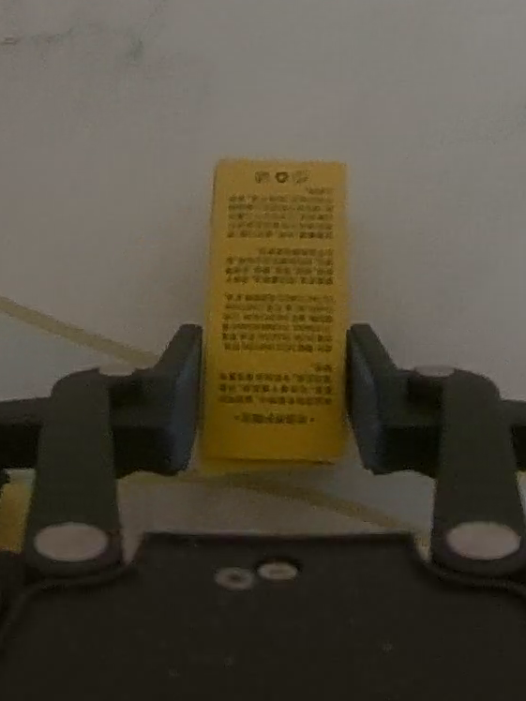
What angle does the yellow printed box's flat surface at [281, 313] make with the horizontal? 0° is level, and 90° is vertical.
2 deg
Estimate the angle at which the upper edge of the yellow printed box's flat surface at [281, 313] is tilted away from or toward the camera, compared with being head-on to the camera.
away by 14 deg
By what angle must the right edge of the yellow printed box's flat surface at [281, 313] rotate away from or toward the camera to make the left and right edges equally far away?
0 deg
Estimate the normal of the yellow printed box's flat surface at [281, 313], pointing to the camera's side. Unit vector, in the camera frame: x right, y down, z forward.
(-0.03, -0.18, -0.98)
